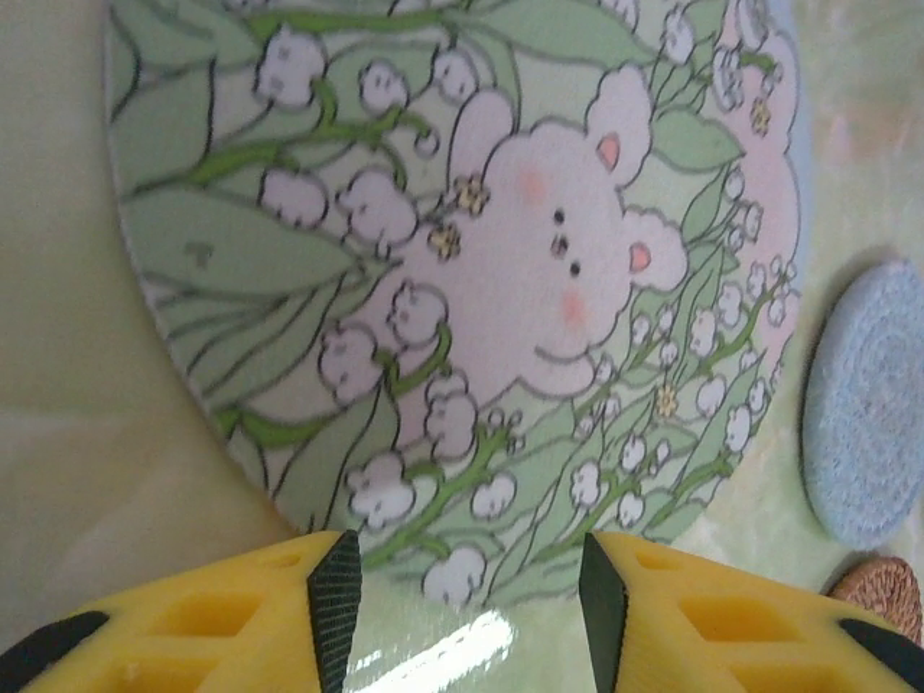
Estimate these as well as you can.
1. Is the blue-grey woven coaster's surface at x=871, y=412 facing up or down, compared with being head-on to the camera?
Down.
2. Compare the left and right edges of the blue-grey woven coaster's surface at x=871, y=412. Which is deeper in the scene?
Right.
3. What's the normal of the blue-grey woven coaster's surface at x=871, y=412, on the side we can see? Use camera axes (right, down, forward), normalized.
(0.55, 0.08, -0.83)
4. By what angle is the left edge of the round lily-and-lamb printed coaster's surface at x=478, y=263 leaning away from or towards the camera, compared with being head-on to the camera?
Towards by 35 degrees.
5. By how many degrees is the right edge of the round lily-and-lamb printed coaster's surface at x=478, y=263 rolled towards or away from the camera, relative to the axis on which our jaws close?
Away by 35 degrees.
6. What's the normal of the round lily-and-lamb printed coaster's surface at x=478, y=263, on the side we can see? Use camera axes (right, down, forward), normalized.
(0.55, 0.07, -0.83)
